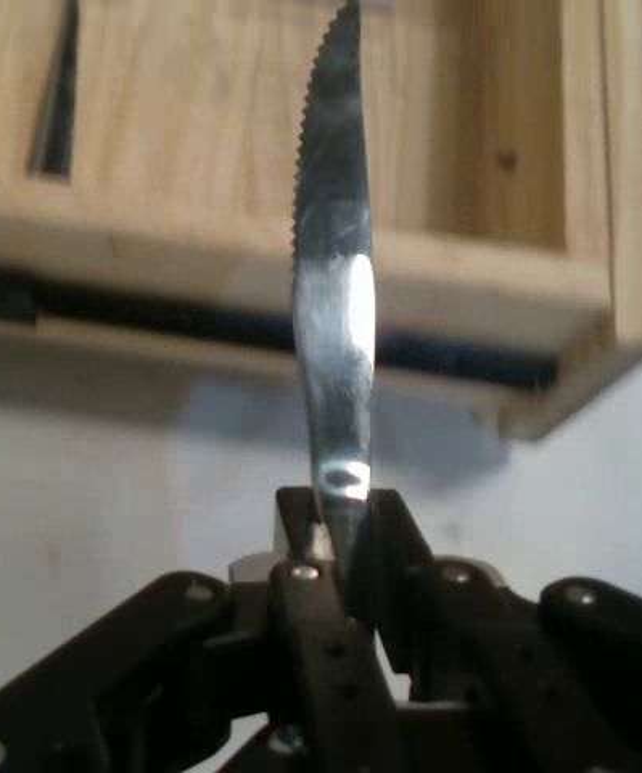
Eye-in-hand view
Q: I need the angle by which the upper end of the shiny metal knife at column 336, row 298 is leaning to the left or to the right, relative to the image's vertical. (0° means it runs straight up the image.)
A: To the left by 1 degree
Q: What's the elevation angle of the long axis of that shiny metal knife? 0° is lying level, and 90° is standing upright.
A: 18 degrees
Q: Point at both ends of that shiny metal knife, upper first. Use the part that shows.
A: column 332, row 2 and column 341, row 577
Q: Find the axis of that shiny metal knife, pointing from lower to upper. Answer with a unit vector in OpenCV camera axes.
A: [-0.02, -1.00, 0.06]
